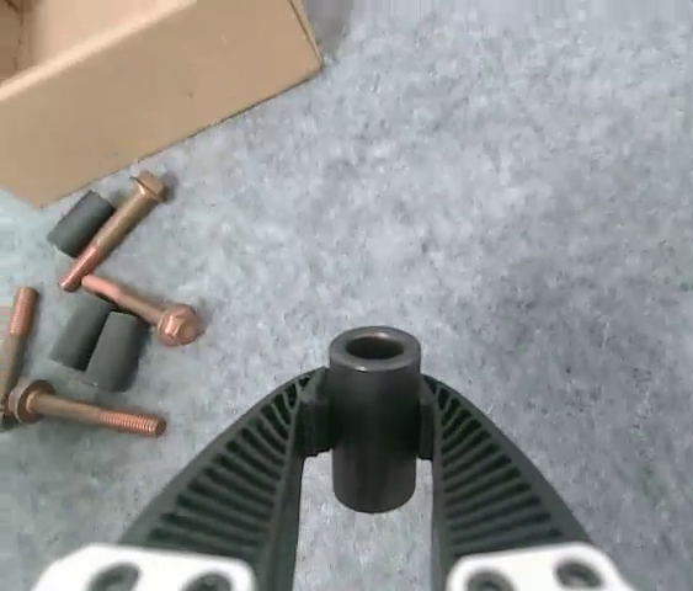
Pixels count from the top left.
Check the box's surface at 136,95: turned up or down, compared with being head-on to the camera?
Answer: Down
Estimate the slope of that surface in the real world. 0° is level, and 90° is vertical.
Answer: 88°
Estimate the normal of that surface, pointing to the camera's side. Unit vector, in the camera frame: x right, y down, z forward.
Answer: x=0.30, y=0.85, z=-0.42
